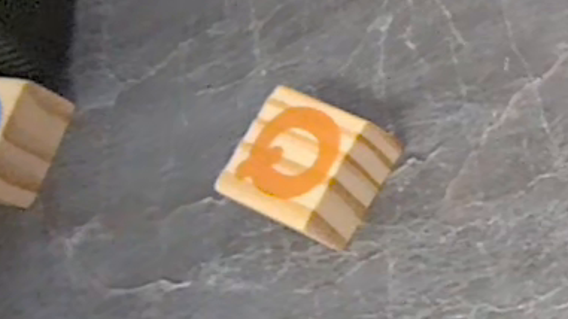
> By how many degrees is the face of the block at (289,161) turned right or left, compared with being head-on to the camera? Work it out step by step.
Normal (right, down, forward): (-0.62, -0.37, -0.69)
Result: 41° left
